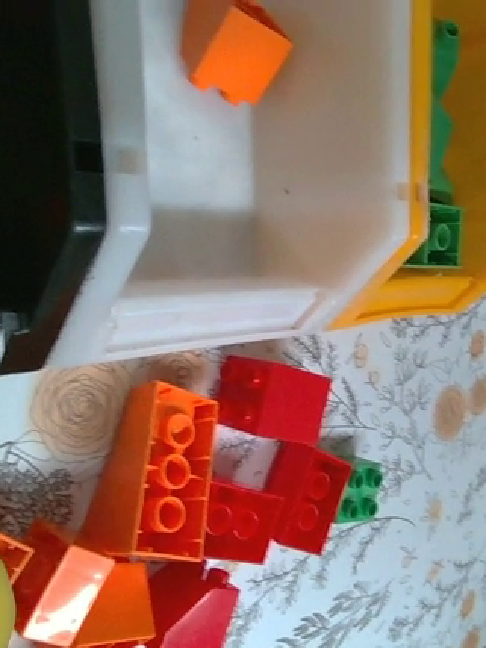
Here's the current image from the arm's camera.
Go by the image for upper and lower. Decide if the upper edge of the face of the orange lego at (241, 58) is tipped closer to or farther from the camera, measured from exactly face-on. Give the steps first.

Normal (right, down, forward): (0.31, 0.78, -0.54)
Result: closer

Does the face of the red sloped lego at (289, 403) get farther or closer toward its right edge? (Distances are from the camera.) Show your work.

Normal (right, down, forward): (0.62, 0.07, -0.78)
Result: farther

